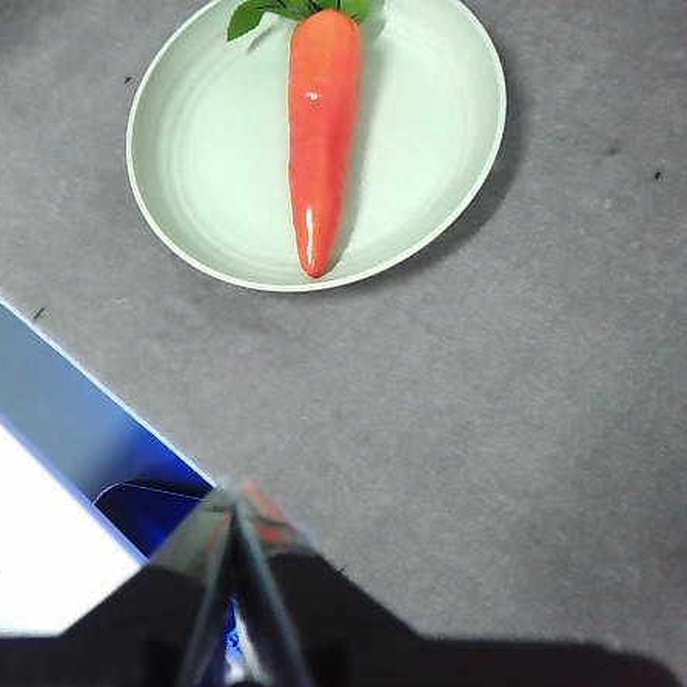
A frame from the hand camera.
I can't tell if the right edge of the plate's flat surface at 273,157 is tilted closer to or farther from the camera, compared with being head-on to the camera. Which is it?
closer to the camera

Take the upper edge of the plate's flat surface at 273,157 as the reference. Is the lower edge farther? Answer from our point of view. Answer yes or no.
no

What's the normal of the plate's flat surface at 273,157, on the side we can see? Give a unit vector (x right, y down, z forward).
x=-0.10, y=-0.32, z=-0.94

